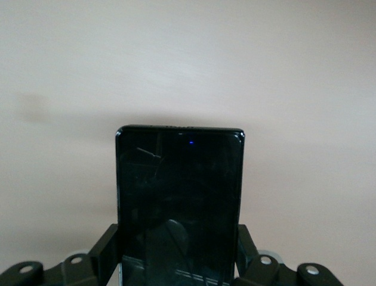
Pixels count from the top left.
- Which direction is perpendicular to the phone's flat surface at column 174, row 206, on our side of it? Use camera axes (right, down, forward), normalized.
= [-0.10, 0.14, -0.98]
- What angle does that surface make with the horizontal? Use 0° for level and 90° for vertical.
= 10°
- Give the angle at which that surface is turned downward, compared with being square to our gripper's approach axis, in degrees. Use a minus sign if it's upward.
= 4
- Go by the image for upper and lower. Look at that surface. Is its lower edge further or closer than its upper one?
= further
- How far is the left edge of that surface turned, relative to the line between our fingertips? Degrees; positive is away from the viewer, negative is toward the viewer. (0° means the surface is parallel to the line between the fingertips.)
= 4
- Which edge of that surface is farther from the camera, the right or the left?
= the left edge
